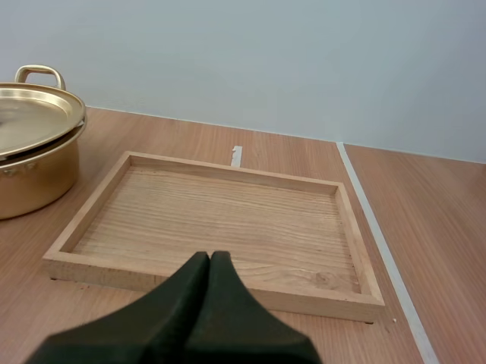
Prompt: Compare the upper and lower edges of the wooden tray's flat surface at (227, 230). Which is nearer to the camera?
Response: Lower.

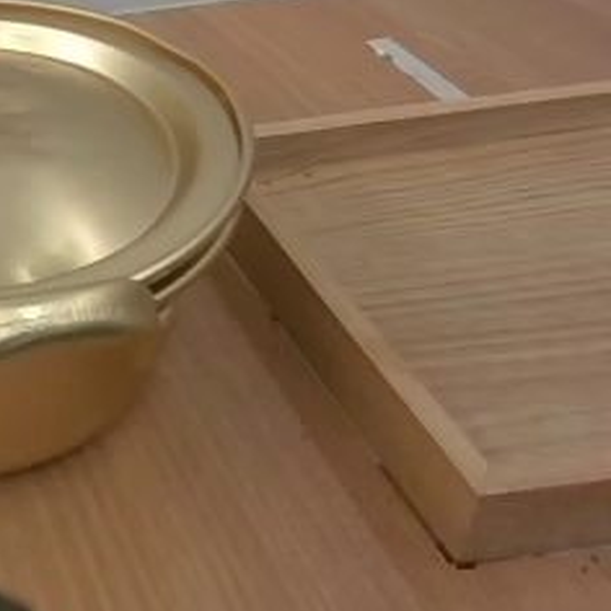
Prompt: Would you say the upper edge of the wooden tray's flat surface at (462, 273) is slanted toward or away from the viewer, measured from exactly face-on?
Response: Away.

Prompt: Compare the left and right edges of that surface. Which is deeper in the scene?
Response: Right.

